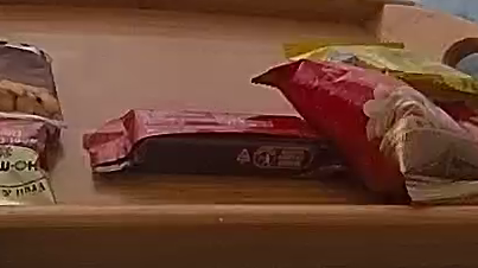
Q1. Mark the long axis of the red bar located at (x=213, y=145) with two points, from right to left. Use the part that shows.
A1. (x=345, y=149) and (x=82, y=143)

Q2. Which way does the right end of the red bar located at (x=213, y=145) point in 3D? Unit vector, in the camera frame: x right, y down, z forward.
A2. (0.96, 0.02, 0.28)

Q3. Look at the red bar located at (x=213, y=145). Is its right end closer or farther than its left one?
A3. Farther.

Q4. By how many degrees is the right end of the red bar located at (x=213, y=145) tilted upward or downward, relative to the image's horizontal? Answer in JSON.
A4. {"direction": "down", "degrees": 1}

